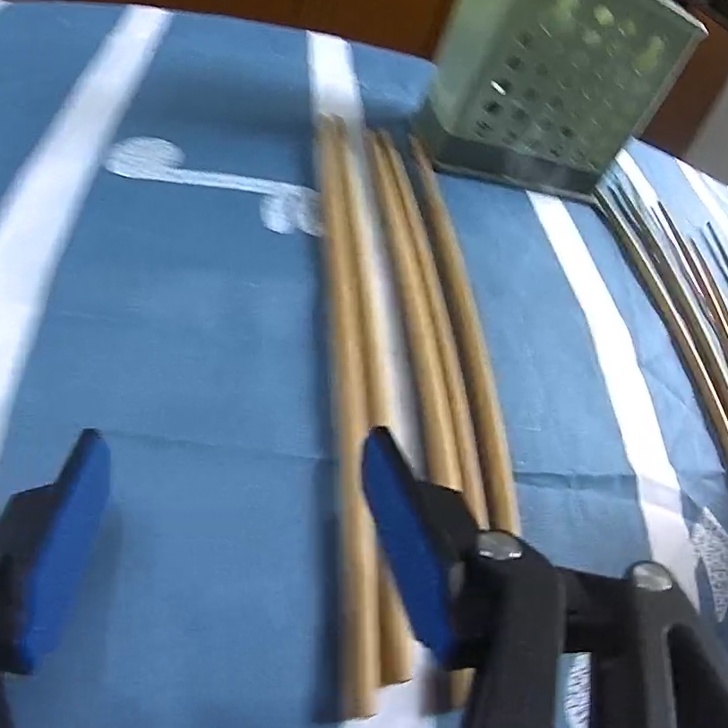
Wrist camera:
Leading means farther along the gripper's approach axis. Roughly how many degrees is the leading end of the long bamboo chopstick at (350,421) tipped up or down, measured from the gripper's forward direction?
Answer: Up by 35 degrees
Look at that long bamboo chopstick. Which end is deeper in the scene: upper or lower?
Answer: The upper end
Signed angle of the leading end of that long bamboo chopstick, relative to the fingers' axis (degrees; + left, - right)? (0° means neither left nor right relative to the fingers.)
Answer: -4
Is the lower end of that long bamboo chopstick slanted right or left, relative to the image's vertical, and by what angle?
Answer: Right by 3 degrees
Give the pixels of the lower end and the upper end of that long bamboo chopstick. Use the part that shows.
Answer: (355,717) and (323,122)
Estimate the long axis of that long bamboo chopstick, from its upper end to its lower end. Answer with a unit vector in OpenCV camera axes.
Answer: [0.08, 0.83, -0.56]
